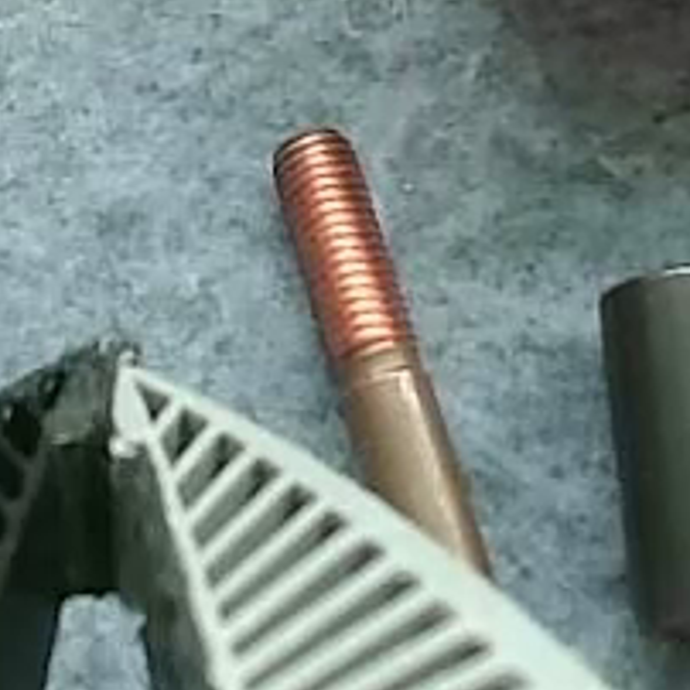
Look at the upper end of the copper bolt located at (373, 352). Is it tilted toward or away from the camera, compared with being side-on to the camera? away
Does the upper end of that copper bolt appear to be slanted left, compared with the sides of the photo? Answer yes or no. yes
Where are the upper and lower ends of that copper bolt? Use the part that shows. (296, 134) and (454, 582)
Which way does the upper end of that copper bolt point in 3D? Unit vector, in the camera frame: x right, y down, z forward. x=-0.30, y=-0.89, z=0.34
